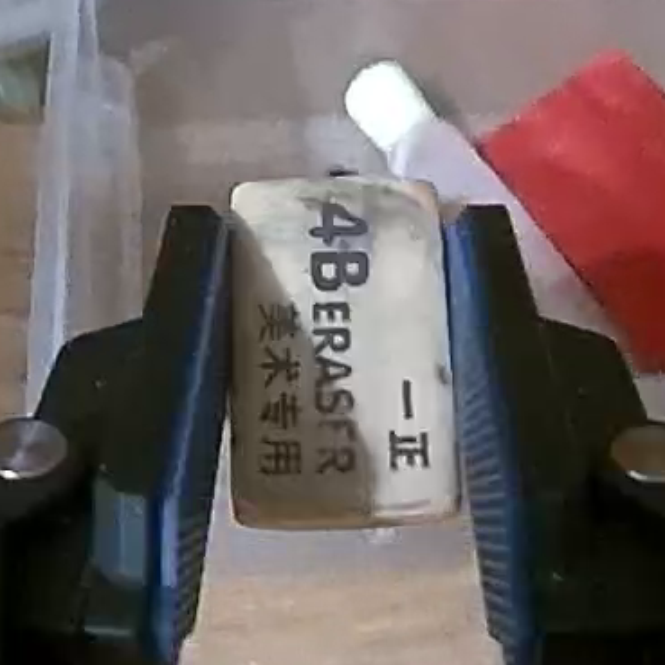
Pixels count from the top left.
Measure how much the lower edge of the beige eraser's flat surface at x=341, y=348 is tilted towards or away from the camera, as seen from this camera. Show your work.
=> Normal (right, down, forward): x=-0.04, y=-0.14, z=-0.99
Result: 7° towards
